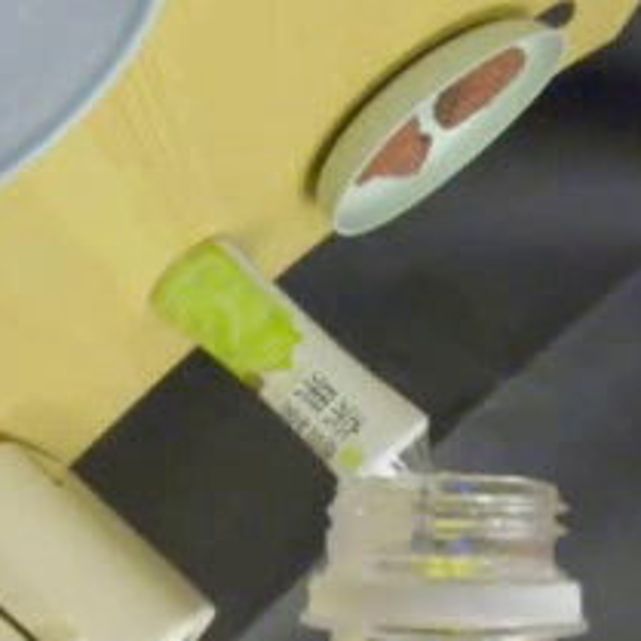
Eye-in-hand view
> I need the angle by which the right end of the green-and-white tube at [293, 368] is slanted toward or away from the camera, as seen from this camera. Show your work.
Ends: right [410, 473]; left [174, 265]
Axis, left to right (right, down, forward): (0.69, 0.72, -0.11)
Result: 5° toward.
